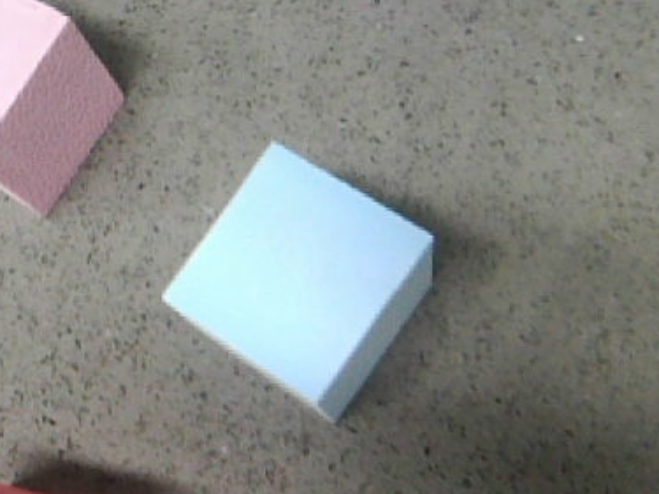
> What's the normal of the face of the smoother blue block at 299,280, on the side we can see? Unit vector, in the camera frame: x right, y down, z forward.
x=-0.09, y=-0.29, z=-0.95
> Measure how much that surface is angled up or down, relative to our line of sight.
15 degrees up
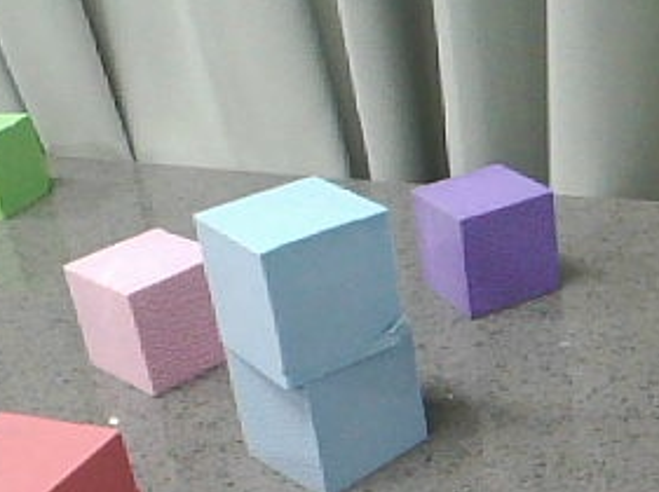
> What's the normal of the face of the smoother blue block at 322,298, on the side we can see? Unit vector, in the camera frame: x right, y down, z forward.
x=0.53, y=0.26, z=-0.81
